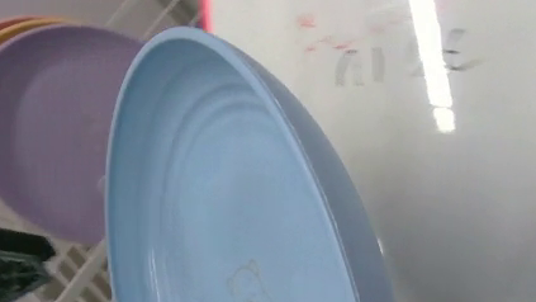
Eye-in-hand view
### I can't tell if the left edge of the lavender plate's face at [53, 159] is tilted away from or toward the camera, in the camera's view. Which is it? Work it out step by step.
Normal (right, down, forward): [0.50, 0.09, -0.86]
Result: toward the camera

